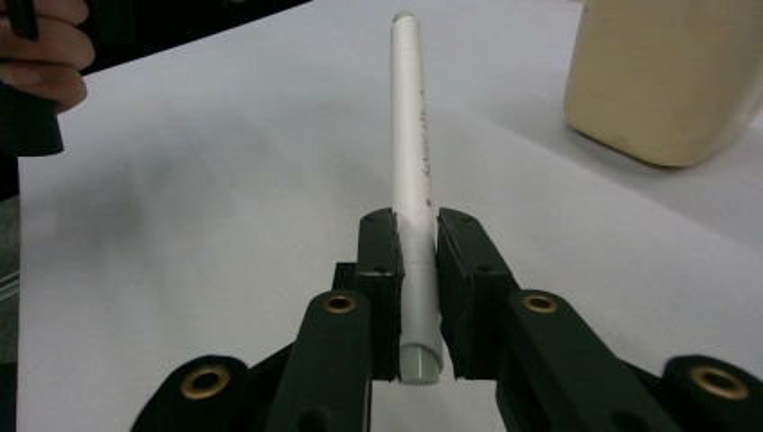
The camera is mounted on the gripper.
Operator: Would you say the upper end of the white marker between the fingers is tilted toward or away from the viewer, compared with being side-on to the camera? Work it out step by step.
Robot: Ends: upper (405, 12); lower (423, 384)
Axis, lower to upper (right, down, forward): x=0.00, y=-0.86, z=0.52
Result: Away
